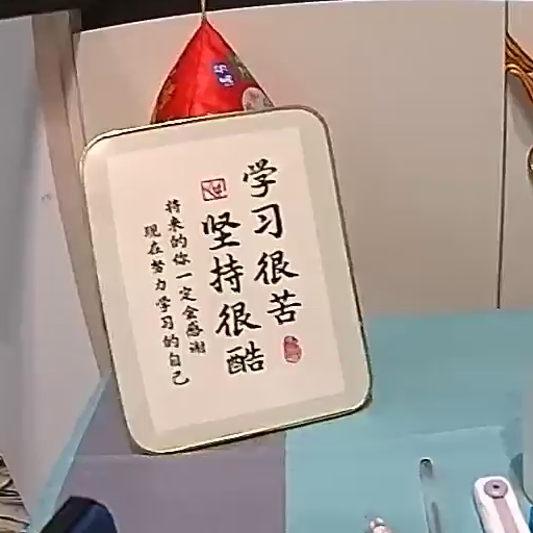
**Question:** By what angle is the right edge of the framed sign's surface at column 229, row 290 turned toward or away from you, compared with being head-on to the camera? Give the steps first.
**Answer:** Normal (right, down, forward): [0.13, -0.07, -0.99]
Result: Away from me by 4 degrees

